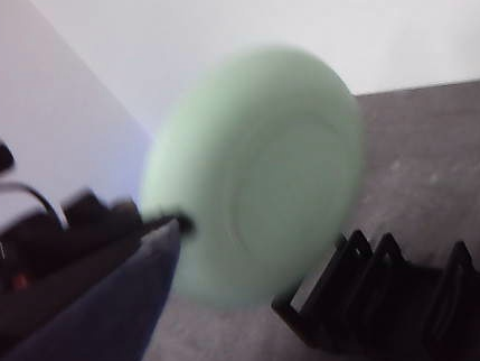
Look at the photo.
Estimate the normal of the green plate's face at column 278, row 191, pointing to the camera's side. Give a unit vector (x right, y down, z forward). [0.56, 0.23, -0.79]
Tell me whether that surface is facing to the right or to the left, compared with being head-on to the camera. right
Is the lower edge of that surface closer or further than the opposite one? further
